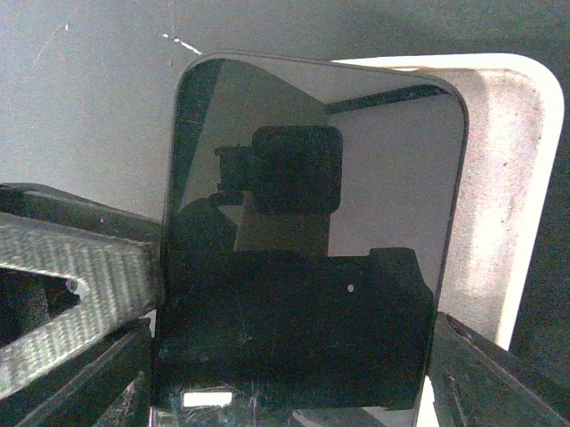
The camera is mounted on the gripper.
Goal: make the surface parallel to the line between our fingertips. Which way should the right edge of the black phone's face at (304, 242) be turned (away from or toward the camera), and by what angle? Turn it 4° toward the camera.
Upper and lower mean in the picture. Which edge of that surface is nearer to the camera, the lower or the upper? The upper edge.
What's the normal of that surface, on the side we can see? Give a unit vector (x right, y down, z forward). [0.05, 0.11, -0.99]
